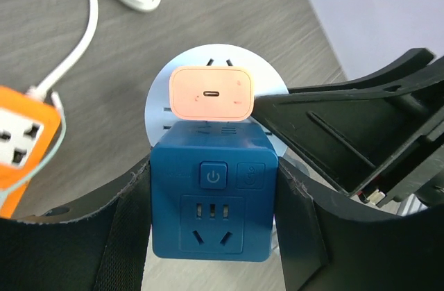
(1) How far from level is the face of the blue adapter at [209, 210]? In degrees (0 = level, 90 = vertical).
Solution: 37 degrees
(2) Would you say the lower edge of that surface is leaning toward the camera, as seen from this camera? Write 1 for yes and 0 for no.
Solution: 0
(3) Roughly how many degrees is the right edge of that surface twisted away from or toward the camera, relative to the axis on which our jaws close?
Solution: 1 degree toward
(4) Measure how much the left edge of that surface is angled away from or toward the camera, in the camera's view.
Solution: 3 degrees away
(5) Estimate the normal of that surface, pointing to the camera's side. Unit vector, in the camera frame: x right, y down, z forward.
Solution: [-0.01, 0.11, -0.99]
